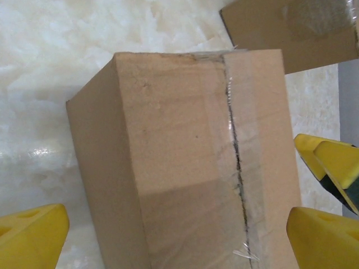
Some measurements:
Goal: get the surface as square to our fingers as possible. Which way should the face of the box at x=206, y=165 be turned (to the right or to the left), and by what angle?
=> Turn it to the left by 35°.
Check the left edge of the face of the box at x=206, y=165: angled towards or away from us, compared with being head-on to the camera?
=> Towards us.
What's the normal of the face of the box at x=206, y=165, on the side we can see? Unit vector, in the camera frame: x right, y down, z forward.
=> (0.54, 0.01, -0.84)
